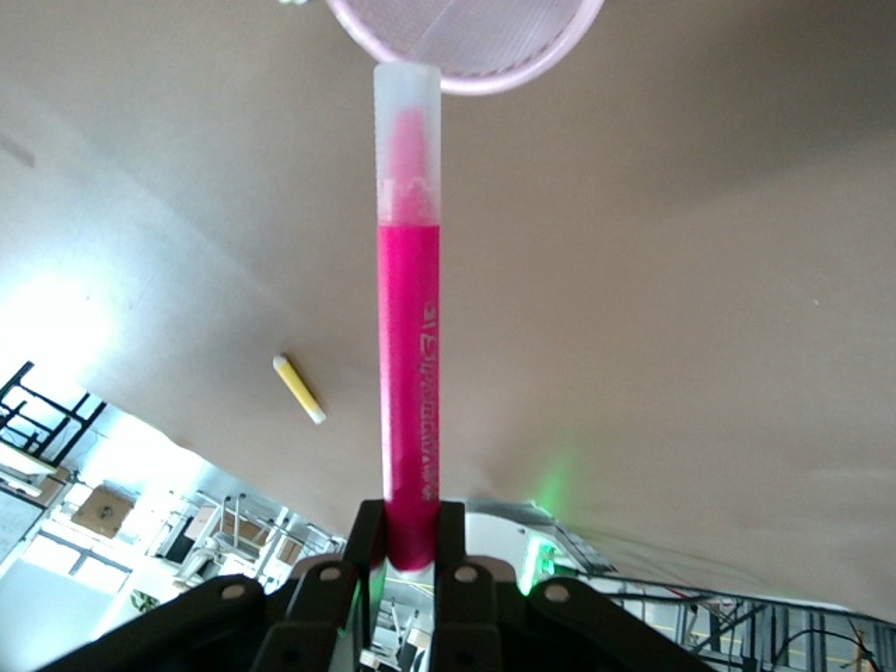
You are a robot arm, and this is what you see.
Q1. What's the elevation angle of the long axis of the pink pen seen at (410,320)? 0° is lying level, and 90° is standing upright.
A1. 35 degrees

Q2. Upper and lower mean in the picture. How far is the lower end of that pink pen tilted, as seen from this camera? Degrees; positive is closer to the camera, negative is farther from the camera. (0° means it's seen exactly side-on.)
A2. -20

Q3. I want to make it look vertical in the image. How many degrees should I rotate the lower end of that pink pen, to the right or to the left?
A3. Turn it 1 degree to the left

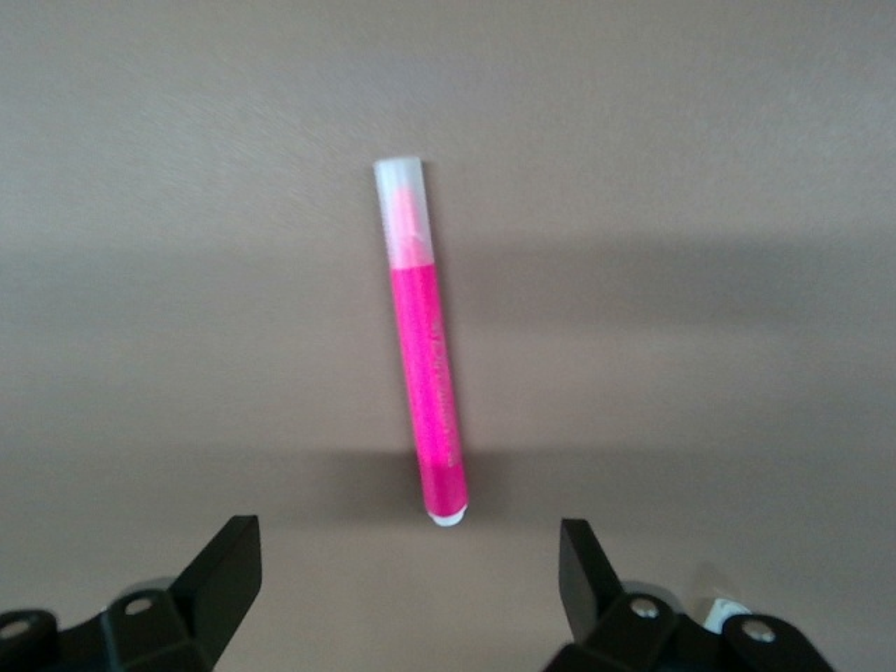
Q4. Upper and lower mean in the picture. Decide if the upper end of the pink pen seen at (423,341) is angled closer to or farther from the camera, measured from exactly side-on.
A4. Closer to the camera

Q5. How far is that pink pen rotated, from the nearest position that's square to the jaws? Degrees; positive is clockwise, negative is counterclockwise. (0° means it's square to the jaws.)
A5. -7

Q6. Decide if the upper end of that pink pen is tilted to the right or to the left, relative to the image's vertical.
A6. To the left

